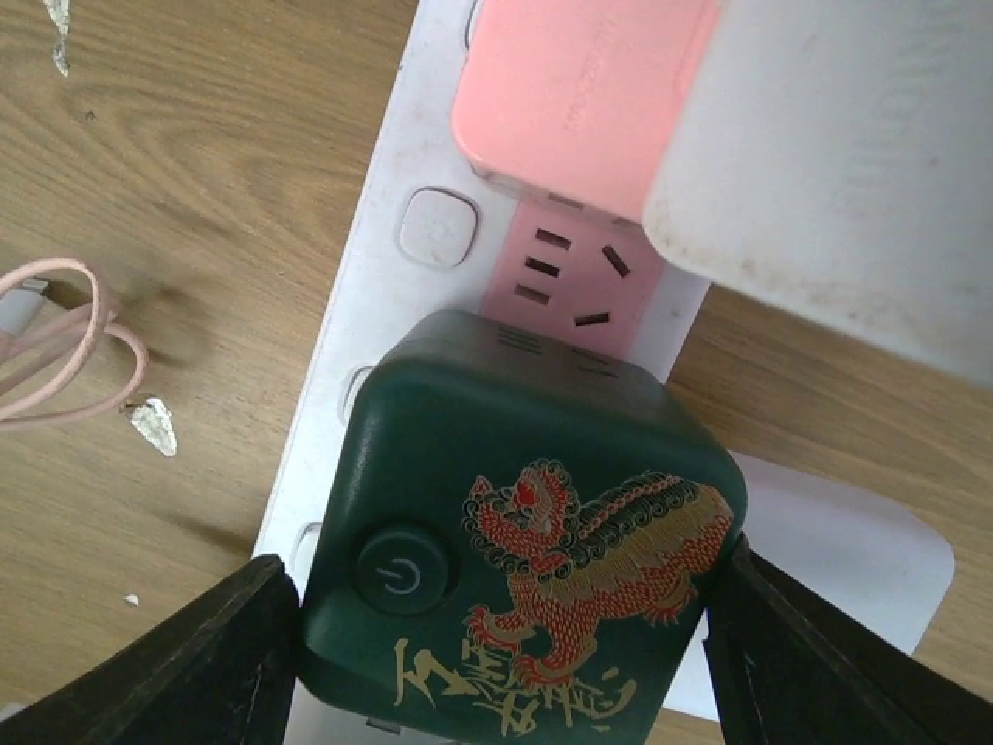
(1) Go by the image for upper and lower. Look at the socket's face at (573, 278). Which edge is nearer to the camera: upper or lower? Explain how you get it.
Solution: Normal (right, down, forward): (-0.03, 0.30, -0.95)
Result: Upper.
